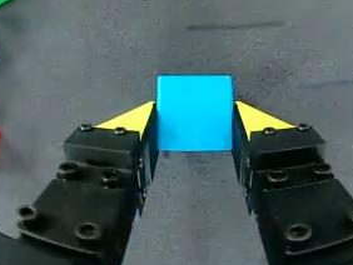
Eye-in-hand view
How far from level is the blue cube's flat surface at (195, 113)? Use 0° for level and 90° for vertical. 3°
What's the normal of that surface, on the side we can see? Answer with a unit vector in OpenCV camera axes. x=-0.06, y=0.02, z=-1.00
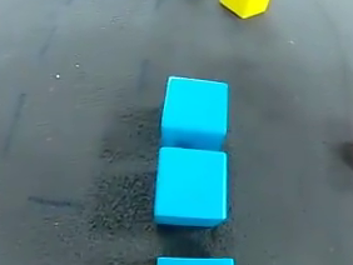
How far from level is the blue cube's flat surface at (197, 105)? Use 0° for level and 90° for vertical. 2°
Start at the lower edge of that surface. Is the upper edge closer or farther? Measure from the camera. farther
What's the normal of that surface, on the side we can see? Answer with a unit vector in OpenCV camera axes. x=0.05, y=-0.42, z=-0.91
